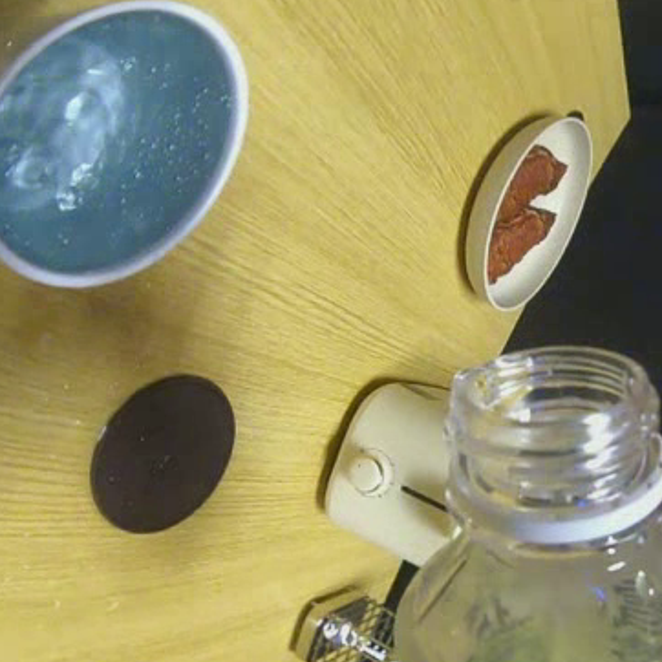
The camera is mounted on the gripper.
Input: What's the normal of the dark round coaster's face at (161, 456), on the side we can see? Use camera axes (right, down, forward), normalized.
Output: [0.75, 0.32, -0.58]
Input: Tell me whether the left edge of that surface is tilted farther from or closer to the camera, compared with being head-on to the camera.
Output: Closer
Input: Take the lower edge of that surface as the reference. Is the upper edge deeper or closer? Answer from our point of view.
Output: Closer
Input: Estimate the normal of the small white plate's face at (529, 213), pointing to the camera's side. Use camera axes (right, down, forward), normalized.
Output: [0.73, 0.29, -0.61]
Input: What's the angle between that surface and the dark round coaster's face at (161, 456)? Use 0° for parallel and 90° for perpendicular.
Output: 3 degrees
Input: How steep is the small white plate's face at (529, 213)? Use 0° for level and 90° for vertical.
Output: 3 degrees
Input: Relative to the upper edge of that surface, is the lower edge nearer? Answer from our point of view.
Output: No
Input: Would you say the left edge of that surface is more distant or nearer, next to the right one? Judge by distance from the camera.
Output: Nearer
